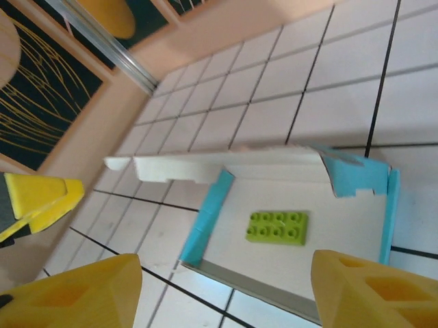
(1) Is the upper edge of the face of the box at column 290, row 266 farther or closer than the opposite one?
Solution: Farther.
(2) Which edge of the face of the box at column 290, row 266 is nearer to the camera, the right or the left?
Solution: Right.
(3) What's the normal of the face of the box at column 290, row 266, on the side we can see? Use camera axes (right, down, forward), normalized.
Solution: (-0.60, -0.54, -0.60)
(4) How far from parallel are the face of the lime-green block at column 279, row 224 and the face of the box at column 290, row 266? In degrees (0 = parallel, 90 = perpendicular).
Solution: 0 degrees.
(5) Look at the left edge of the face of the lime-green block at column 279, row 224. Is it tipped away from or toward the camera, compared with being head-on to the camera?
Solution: Away.
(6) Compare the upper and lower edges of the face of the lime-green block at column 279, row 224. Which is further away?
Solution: Upper.
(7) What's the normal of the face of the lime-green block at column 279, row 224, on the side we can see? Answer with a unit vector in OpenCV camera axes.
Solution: (-0.60, -0.54, -0.59)
